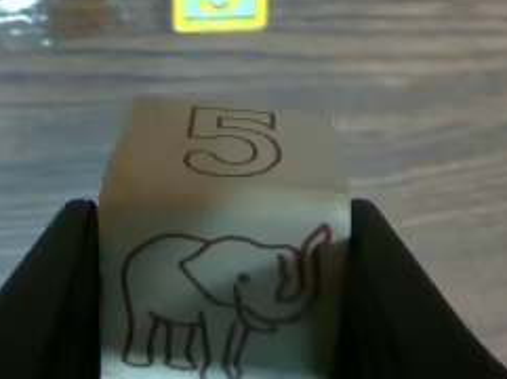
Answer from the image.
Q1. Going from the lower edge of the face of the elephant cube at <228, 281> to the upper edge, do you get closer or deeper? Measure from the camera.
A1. closer

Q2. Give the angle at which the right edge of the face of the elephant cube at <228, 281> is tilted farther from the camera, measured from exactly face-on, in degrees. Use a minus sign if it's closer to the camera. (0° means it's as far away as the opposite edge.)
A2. 0

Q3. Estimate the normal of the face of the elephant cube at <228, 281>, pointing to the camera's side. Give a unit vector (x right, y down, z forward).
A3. [0.04, 0.29, -0.96]

